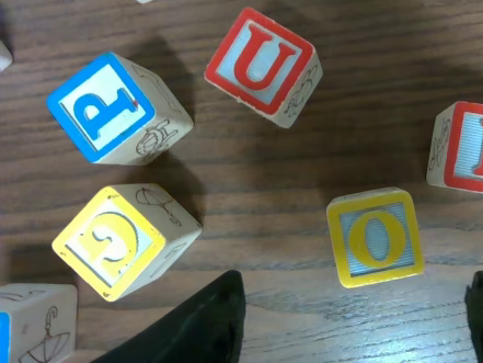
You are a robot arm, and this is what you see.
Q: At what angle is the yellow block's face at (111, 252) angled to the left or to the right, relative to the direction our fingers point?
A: 1° to the right
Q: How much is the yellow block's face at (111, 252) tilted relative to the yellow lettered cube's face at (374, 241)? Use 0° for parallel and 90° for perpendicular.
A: 2°
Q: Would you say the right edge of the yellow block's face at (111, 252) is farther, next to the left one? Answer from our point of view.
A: No
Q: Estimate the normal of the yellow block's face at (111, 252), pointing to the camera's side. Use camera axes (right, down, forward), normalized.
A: (-0.29, 0.02, -0.96)
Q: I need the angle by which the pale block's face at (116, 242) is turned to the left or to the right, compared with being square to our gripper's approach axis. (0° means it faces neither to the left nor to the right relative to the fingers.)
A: 1° to the right
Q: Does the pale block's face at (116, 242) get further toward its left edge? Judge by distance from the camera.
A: Yes
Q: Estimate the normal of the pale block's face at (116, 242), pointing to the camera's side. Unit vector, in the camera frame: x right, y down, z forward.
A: (-0.29, 0.03, -0.96)
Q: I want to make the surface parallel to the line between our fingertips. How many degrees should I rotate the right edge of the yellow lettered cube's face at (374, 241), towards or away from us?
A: Turn it 1° away from us
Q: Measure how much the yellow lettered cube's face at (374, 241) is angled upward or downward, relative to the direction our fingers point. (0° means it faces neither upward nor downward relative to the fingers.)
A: 26° upward
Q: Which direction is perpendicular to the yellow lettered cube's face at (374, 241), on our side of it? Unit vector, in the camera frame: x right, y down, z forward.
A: (-0.31, 0.04, -0.95)
